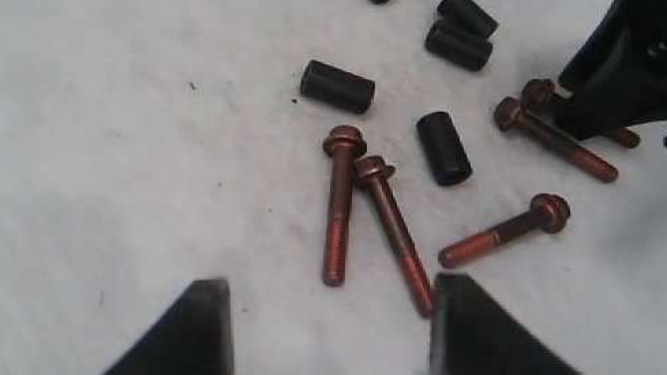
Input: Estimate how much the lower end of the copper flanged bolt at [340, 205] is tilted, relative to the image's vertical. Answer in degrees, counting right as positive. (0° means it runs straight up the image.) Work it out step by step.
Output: Ends: lower [333, 286]; upper [347, 125]
Result: -5
